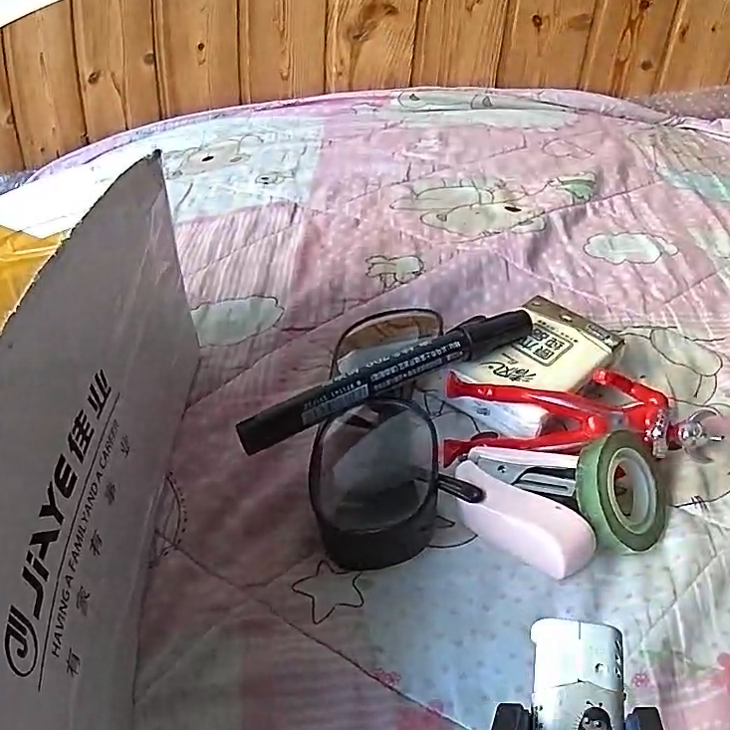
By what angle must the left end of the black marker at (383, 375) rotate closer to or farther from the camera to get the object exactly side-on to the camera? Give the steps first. Ends: left (241, 443); right (530, 317)
Axis, right to left (right, down, forward): (-0.88, 0.36, -0.30)
Result: Turn it 20° farther from the camera.
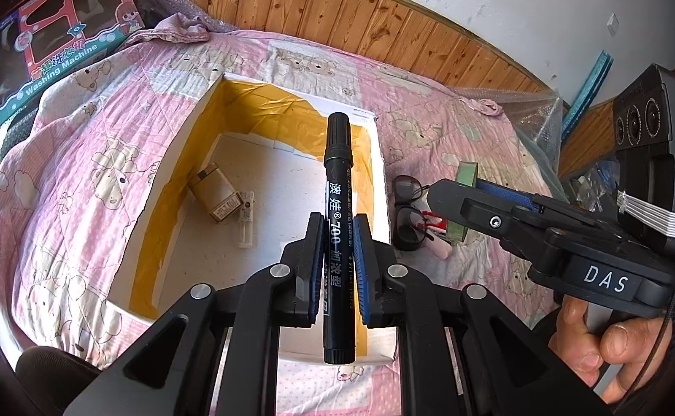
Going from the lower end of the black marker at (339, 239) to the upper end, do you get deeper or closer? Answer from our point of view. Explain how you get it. Ends: upper (339, 112); lower (339, 365)
Axis, lower to upper (right, down, forward): (0.00, -0.94, 0.34)
Result: Deeper.
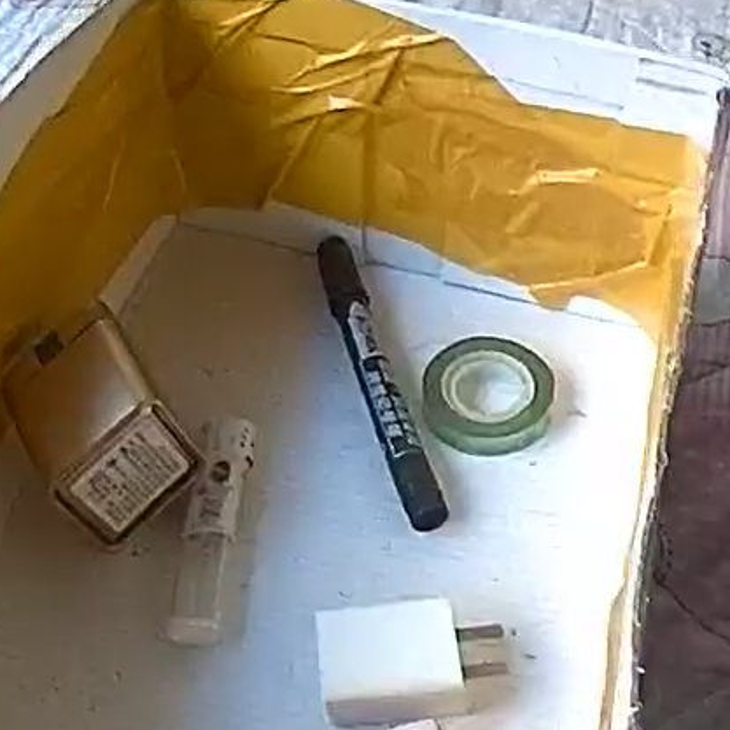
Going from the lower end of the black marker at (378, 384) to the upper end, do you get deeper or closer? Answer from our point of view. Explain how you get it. Ends: upper (327, 238); lower (436, 528)
Axis, lower to upper (right, down, forward): (-0.28, -0.71, 0.64)
Result: Deeper.
